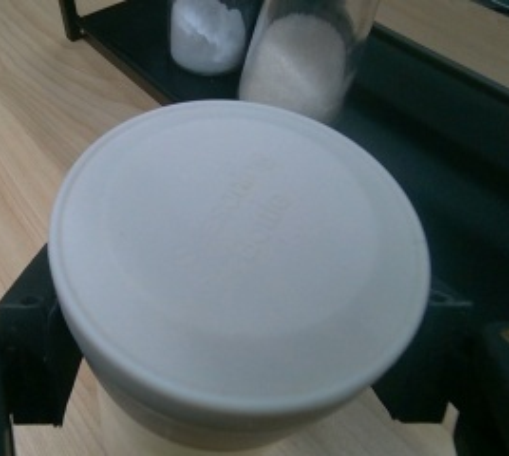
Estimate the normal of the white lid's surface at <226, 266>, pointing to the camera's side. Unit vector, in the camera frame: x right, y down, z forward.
x=0.20, y=-0.57, z=-0.80

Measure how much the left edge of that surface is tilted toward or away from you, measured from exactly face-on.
10 deg toward.

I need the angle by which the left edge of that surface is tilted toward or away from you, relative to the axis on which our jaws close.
2 deg toward.

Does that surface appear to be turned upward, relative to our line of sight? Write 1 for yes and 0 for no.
1

